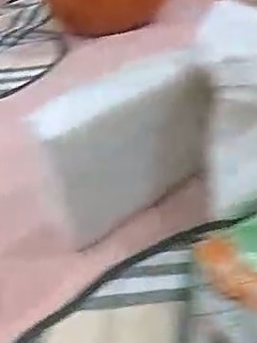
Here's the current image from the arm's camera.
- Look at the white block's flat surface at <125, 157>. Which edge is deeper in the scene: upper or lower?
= The lower edge.
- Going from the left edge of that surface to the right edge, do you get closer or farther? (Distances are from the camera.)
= Farther.
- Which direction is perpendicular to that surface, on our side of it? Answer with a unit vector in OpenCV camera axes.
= x=0.53, y=0.37, z=-0.76
